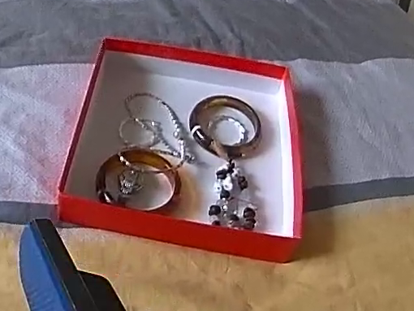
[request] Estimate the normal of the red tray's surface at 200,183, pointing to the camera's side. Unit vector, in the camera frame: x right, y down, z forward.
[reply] x=0.23, y=-0.65, z=-0.73
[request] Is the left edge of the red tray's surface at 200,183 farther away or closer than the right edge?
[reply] Closer.
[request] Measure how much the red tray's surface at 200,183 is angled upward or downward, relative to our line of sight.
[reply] 38 deg up.
